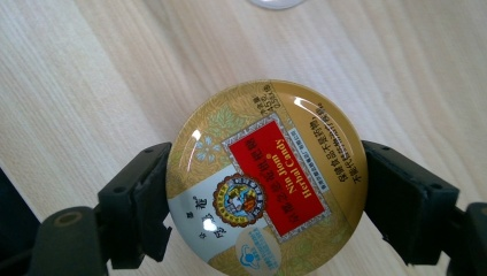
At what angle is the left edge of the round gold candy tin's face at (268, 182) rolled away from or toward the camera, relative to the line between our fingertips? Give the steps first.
Normal (right, down, forward): [0.03, 0.04, -1.00]
Line between the fingertips: [1.00, 0.01, 0.01]
Result: 1° toward.
